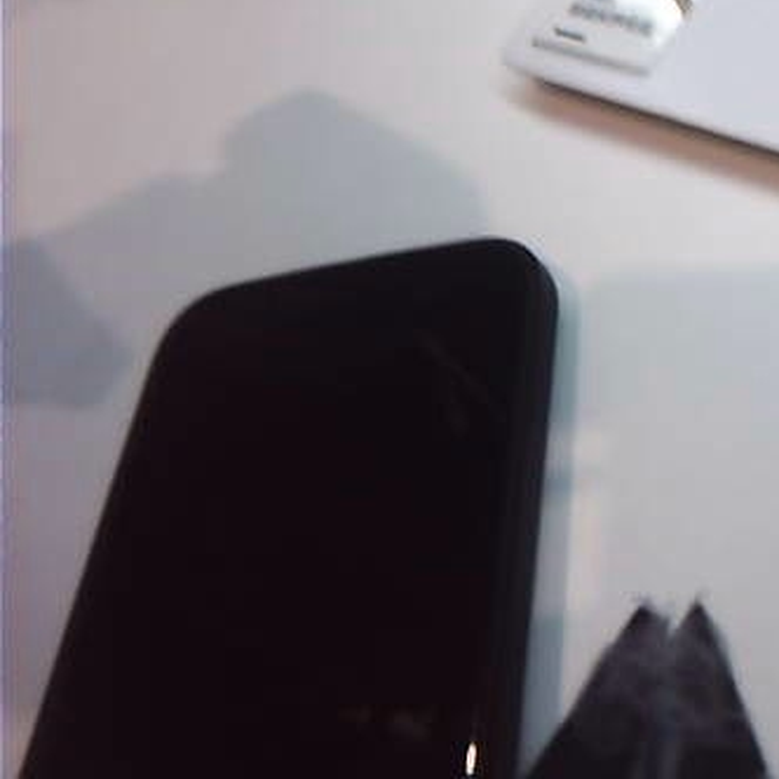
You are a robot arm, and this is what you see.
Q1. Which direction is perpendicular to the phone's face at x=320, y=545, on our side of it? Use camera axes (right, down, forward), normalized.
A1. [-0.54, -0.39, -0.75]

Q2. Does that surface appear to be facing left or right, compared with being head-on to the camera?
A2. left

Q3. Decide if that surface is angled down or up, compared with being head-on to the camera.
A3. up

